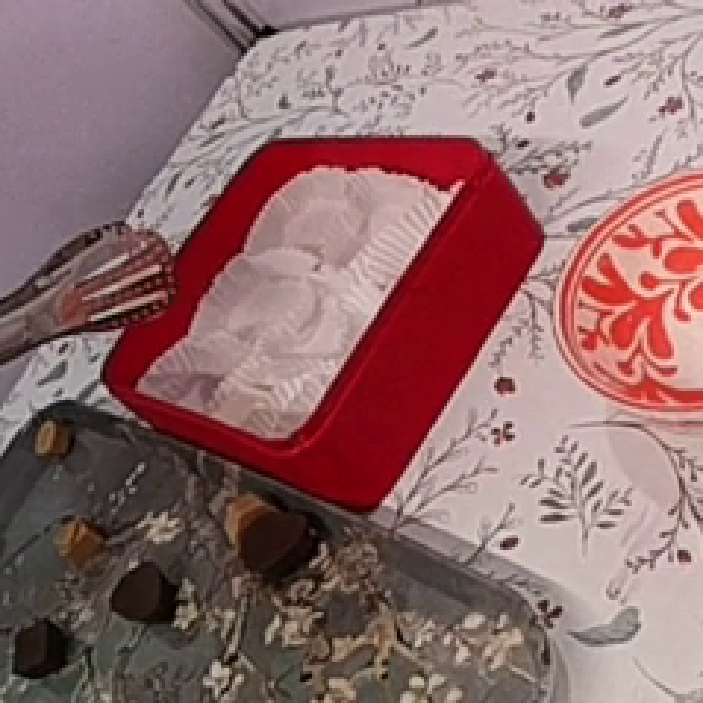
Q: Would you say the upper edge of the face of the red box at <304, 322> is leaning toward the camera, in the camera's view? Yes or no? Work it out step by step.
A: Normal (right, down, forward): (-0.53, -0.57, -0.63)
Result: no
